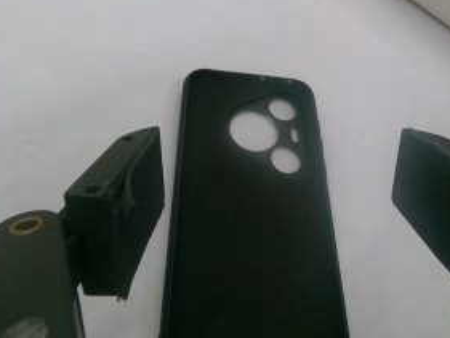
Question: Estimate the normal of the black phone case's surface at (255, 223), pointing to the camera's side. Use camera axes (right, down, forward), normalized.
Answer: [0.14, -0.47, -0.87]

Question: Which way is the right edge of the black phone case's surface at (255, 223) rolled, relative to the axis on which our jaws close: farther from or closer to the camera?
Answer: Farther from the camera.

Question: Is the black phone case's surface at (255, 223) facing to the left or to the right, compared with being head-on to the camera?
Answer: To the right.

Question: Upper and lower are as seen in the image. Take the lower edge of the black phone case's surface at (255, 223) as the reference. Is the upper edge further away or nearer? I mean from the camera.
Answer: Further away.

